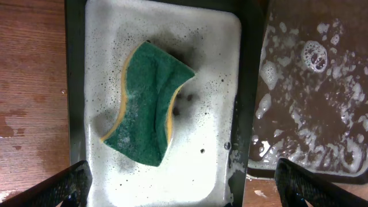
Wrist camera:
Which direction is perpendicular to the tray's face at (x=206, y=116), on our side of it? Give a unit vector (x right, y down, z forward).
x=0.23, y=0.14, z=-0.96
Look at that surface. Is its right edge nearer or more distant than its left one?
More distant
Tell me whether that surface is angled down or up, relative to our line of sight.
Down
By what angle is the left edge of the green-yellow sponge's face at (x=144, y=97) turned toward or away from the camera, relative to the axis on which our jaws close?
11 degrees toward the camera
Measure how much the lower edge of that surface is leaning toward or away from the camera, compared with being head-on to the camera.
5 degrees away from the camera
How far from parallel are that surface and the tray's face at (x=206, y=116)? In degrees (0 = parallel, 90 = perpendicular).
3 degrees
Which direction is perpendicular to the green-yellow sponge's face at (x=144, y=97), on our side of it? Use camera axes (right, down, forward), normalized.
x=0.18, y=0.12, z=-0.98
